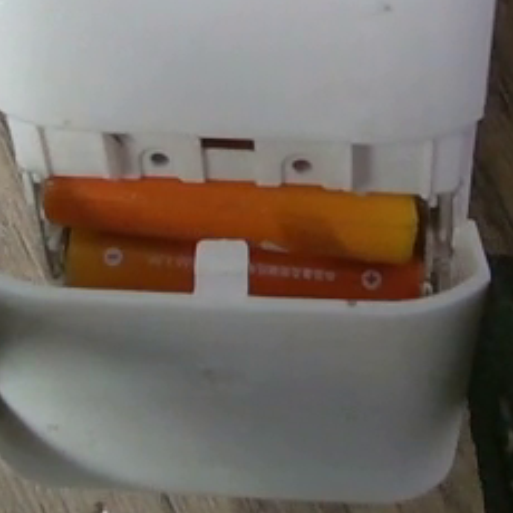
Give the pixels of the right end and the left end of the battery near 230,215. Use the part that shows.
418,235 and 43,194

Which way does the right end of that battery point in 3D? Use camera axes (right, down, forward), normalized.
[0.99, 0.11, -0.05]

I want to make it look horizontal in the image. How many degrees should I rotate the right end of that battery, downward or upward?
Turn it 6° up

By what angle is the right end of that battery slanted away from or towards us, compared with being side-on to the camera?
5° towards

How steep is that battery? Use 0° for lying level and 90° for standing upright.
2°

